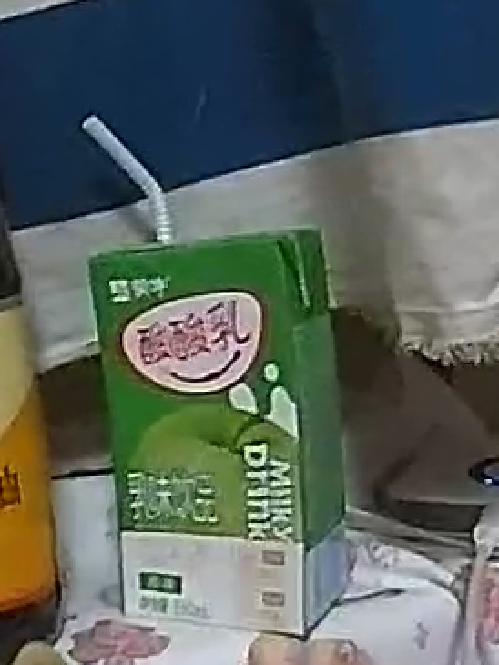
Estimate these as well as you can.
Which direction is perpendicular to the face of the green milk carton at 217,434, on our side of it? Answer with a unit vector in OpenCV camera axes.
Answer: (-0.37, 0.13, -0.92)
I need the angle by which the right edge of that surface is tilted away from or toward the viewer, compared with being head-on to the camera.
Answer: Toward the viewer by 24°.
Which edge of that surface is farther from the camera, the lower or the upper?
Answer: The lower edge.
